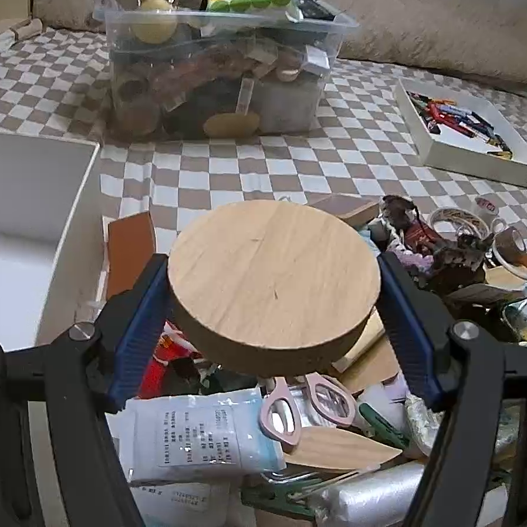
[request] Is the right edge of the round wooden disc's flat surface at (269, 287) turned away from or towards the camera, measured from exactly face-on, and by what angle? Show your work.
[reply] Normal (right, down, forward): x=0.07, y=-0.71, z=-0.70
Result: away by 6°
